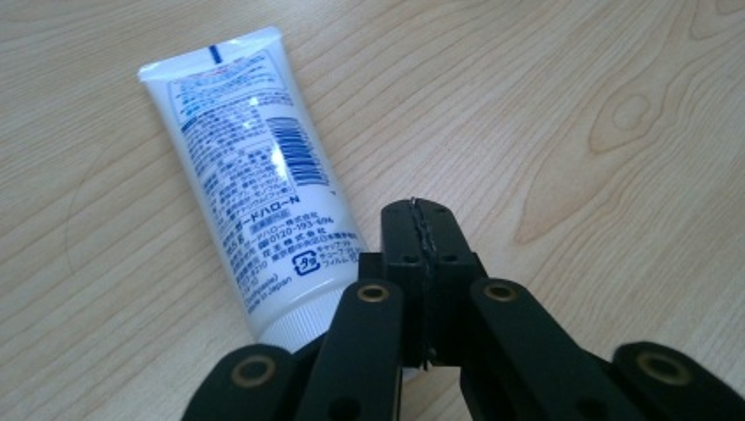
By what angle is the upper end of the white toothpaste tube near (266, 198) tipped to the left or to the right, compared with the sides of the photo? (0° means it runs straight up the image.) Left by 23°
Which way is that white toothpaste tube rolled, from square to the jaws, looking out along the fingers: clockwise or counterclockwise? CCW
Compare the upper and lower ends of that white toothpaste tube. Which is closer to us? Lower
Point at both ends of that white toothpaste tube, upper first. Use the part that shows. (201, 47) and (326, 334)
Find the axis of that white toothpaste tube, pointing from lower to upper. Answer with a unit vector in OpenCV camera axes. [-0.45, -0.81, 0.37]
